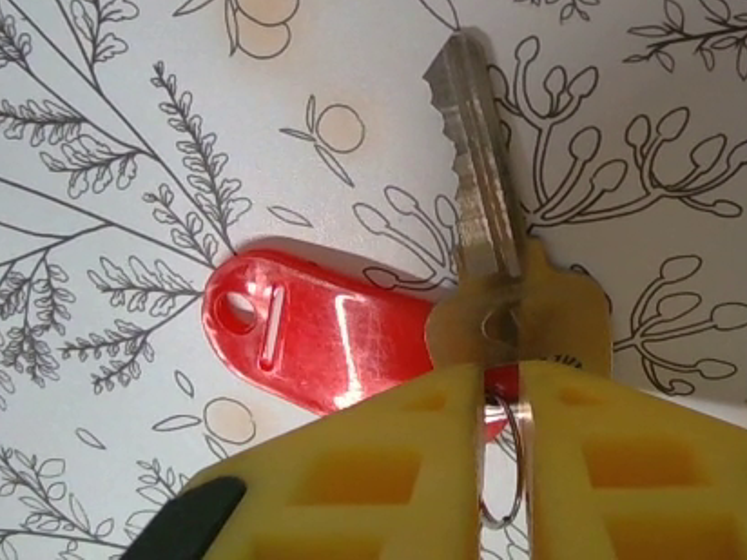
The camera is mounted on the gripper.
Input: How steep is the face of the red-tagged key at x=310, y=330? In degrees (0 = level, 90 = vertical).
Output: 2°
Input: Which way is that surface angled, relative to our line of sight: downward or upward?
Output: down
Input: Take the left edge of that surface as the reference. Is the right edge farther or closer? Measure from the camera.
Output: closer
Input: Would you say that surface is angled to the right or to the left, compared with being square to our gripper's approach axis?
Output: left
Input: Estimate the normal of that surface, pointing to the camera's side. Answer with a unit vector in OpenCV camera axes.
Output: x=-0.35, y=0.46, z=-0.82
